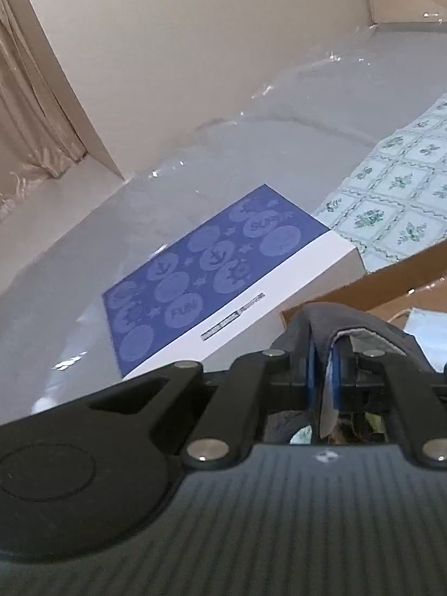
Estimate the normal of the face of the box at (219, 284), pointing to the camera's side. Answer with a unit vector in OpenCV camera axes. (-0.45, -0.62, -0.64)
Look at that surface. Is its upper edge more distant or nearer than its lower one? more distant
